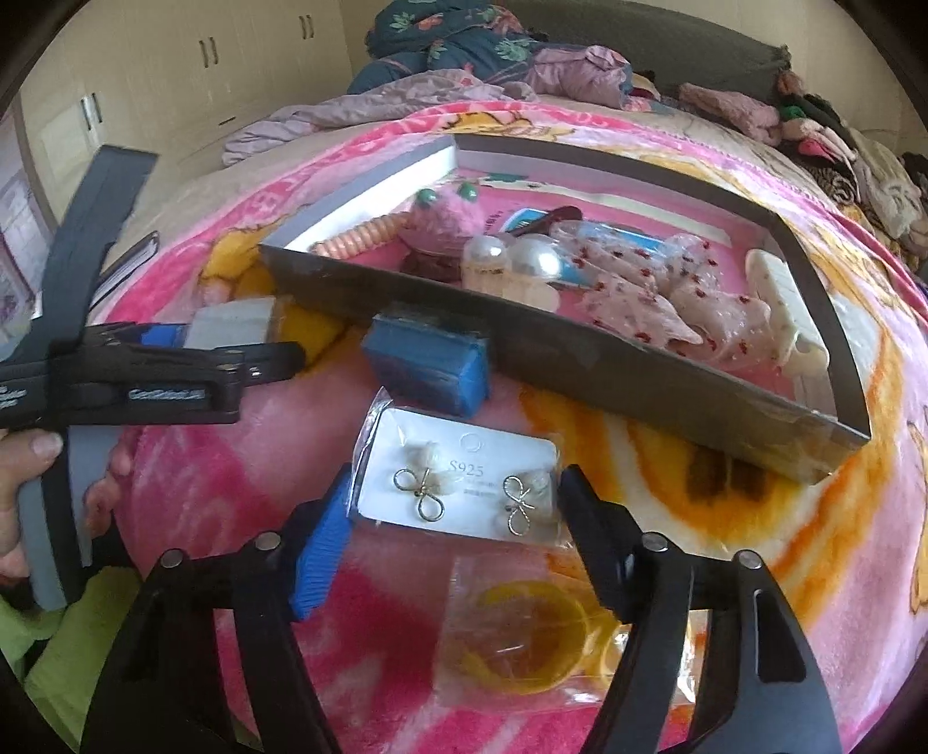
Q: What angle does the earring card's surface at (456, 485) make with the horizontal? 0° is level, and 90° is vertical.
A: 11 degrees
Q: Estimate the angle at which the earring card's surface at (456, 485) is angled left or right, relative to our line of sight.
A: 4 degrees right
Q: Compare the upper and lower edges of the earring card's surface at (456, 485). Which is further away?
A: upper
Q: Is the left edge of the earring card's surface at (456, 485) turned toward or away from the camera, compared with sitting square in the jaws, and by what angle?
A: 4 degrees toward
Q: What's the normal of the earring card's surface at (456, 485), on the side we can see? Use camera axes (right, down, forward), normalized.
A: x=0.09, y=-0.54, z=-0.84
